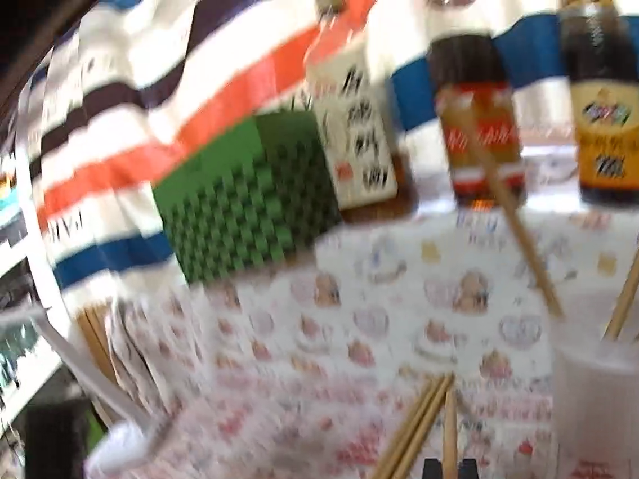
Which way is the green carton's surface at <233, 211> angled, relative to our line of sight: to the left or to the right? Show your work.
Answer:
Normal (right, down, forward): x=-0.49, y=0.35, z=-0.80
Result: left
